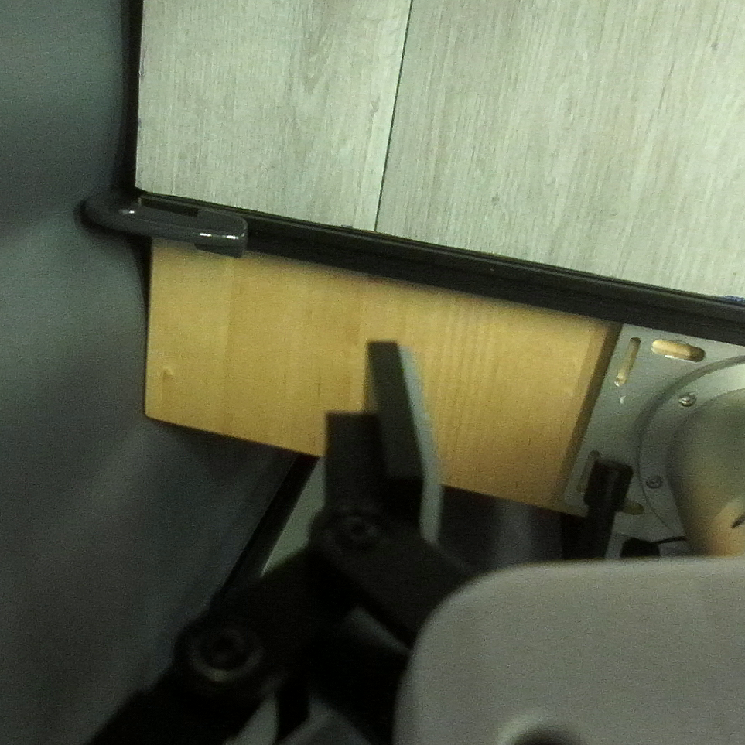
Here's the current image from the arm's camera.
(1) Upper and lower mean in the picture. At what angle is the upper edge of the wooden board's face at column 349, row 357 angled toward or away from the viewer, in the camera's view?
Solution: Toward by 20 deg.
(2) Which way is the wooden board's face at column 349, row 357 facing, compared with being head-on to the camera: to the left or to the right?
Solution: Left.
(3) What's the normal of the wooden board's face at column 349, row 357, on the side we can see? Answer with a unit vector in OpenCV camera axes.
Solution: x=-0.20, y=0.35, z=-0.91
